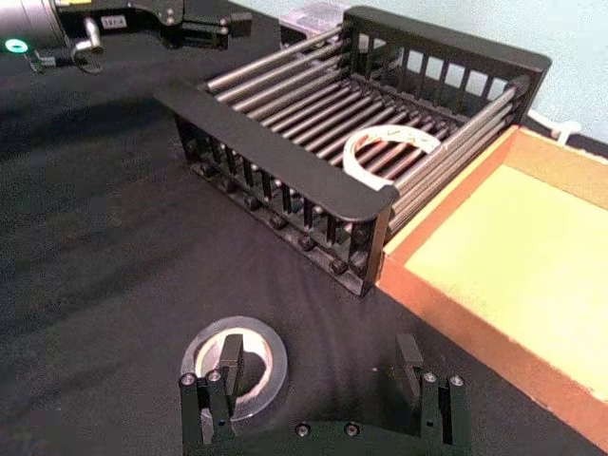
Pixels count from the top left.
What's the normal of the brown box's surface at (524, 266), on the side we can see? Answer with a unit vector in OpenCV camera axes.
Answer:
(-0.03, -0.68, -0.73)
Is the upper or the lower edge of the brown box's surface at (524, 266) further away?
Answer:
The upper edge.
